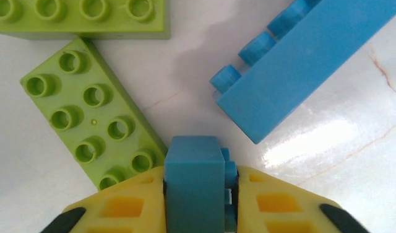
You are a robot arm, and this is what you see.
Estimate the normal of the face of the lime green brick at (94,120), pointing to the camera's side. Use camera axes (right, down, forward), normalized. x=-0.01, y=0.15, z=-0.99
